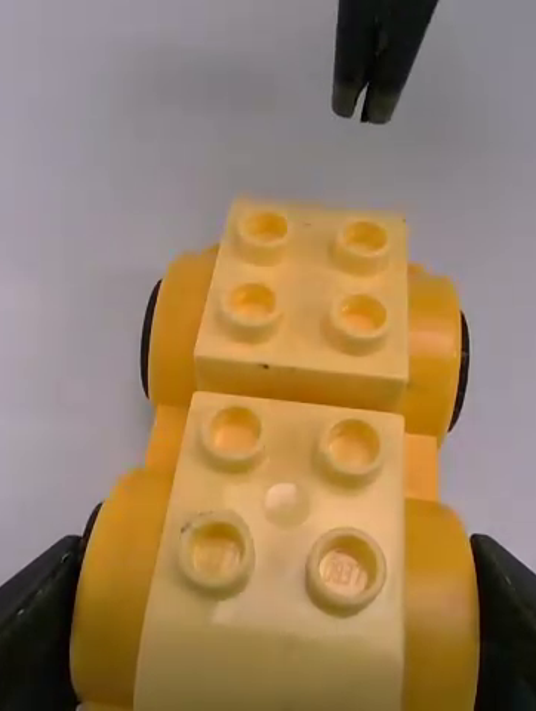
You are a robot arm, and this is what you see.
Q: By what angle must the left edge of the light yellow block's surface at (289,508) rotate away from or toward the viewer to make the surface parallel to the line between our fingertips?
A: Turn it 2 deg away from the viewer
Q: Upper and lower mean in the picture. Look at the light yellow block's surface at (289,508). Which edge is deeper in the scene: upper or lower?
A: Upper
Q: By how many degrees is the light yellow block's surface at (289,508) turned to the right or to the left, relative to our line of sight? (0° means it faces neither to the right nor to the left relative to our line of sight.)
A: 4 deg right
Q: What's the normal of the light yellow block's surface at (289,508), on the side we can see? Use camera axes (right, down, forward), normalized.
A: [0.03, -0.51, -0.86]
